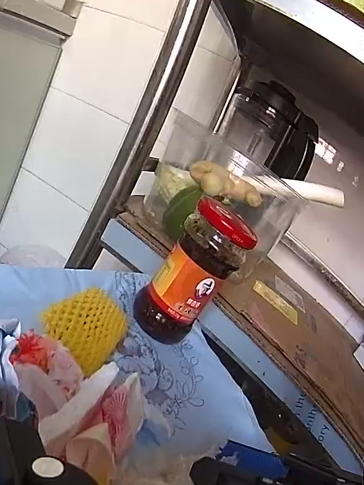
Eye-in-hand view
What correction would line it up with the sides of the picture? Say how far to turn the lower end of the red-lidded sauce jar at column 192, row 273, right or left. turn it 36 deg right
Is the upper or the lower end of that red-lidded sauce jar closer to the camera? the upper end
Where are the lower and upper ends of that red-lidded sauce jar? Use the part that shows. column 146, row 332 and column 233, row 212
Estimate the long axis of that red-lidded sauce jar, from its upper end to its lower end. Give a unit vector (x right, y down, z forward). x=-0.56, y=0.78, z=0.29
